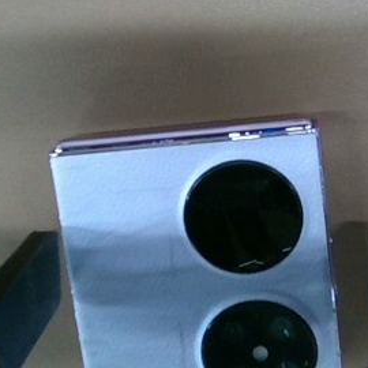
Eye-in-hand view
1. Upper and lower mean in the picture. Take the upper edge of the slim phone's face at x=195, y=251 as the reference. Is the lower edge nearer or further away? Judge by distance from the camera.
further away
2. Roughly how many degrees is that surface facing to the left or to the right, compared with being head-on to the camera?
10 degrees left
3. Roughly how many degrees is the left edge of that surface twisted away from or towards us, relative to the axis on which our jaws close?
4 degrees away
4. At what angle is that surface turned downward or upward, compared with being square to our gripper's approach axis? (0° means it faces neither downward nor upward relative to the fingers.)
1 degree down
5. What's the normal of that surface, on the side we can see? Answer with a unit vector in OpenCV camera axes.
(-0.18, 0.34, -0.92)
